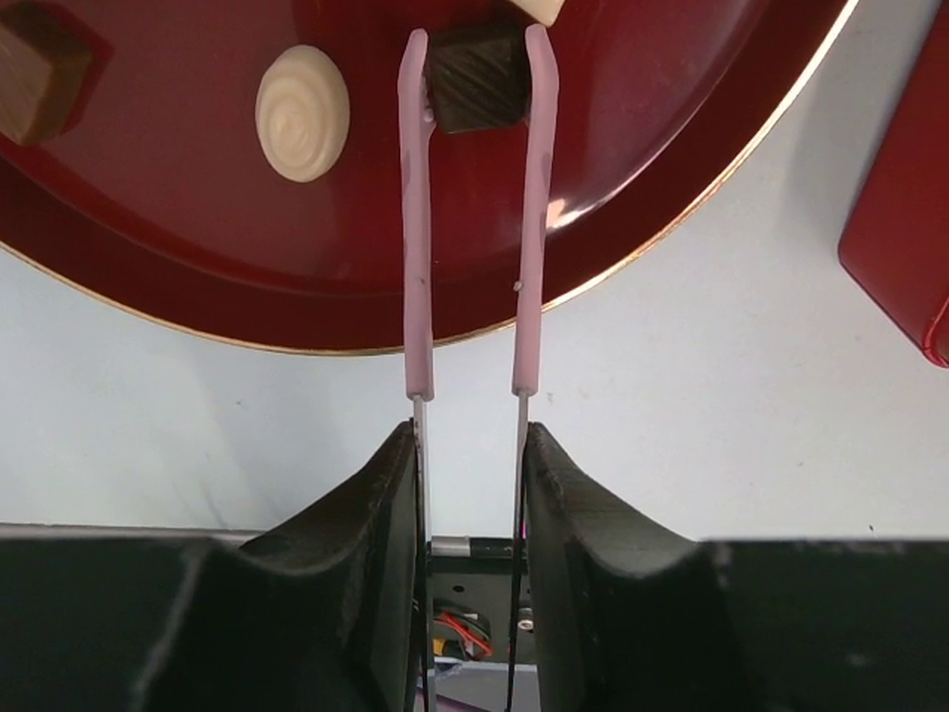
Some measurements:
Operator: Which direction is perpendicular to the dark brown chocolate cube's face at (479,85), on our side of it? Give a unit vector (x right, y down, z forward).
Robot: [-0.07, 0.59, -0.81]
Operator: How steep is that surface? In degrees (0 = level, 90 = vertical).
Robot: 1°
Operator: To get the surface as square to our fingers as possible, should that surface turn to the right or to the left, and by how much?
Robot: Turn it 4° right
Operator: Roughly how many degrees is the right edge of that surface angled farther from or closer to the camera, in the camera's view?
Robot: 4° closer
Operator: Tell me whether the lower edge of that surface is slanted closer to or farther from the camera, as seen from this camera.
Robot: Farther
